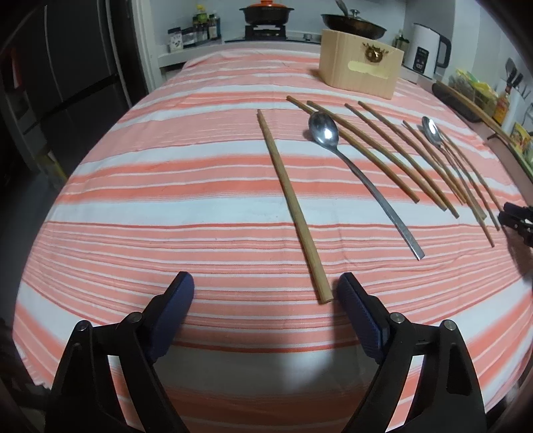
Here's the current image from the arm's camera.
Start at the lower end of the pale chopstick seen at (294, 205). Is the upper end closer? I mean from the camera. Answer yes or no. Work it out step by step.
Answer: Ends: upper (256, 110); lower (326, 302)
Axis, lower to upper (right, down, forward): x=-0.19, y=-0.78, z=0.59
Result: no
